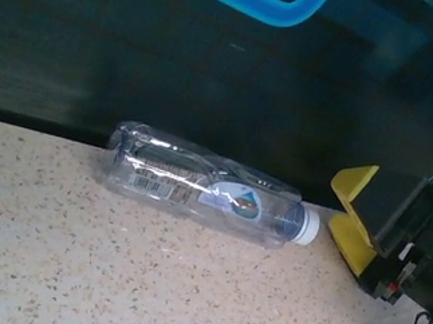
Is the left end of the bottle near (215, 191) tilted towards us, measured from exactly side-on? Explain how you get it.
Ends: left (108, 144); right (315, 235)
Axis, right to left (right, down, forward): (-0.81, -0.37, -0.46)
Result: Yes.
